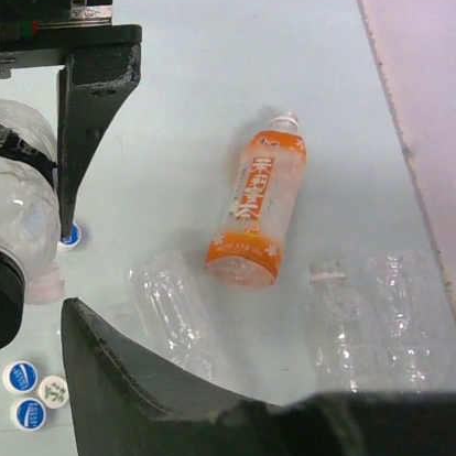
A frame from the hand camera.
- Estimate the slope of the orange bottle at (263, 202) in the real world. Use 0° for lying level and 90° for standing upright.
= 1°
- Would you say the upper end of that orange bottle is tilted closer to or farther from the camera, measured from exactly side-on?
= farther
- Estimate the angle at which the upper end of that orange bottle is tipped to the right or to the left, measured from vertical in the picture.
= 15° right
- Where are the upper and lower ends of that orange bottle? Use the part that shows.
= (286, 112) and (240, 286)
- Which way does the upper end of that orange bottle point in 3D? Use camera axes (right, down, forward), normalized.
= [0.21, -0.82, 0.53]
